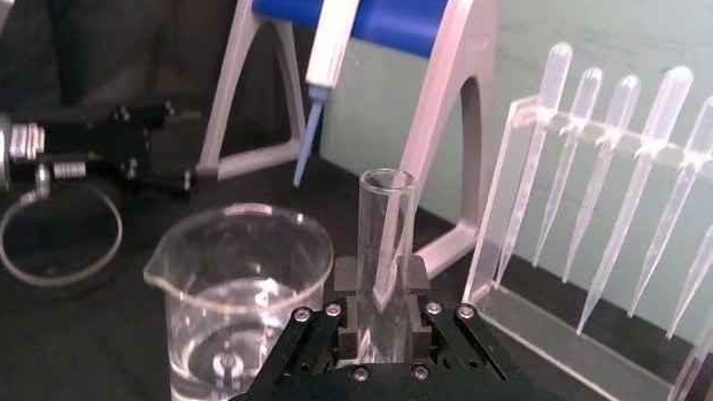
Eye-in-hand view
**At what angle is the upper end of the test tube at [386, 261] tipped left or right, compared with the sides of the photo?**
1° right

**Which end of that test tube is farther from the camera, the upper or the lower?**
lower

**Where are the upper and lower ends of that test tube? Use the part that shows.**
[387, 169] and [384, 363]

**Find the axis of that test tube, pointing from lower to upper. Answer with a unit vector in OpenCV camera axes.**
[0.00, -0.92, -0.39]

